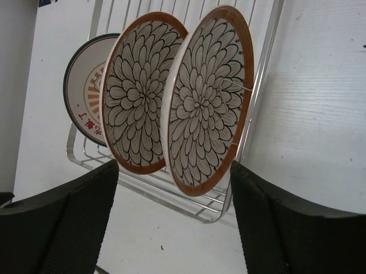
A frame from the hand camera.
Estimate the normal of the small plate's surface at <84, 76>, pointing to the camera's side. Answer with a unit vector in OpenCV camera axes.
(0.55, 0.31, -0.78)
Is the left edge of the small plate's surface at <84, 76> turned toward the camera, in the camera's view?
Yes
